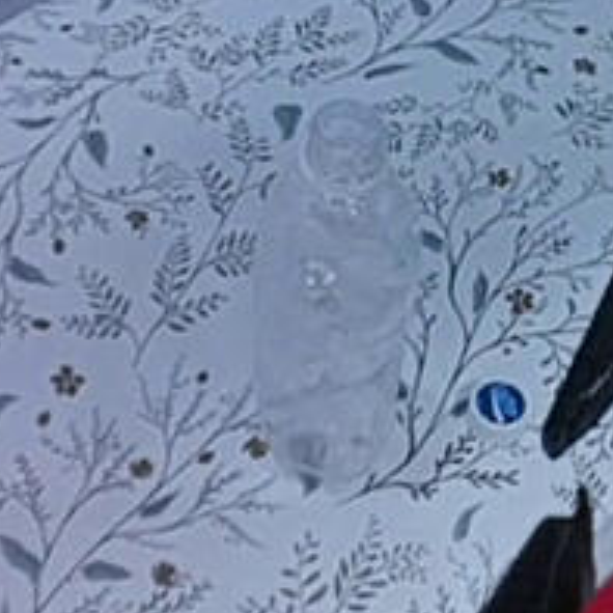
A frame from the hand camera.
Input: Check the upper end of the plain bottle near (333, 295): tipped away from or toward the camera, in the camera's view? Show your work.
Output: Ends: upper (340, 101); lower (336, 490)
Axis, lower to upper (right, down, forward): x=0.04, y=-0.81, z=0.59
Result: Away from the camera.
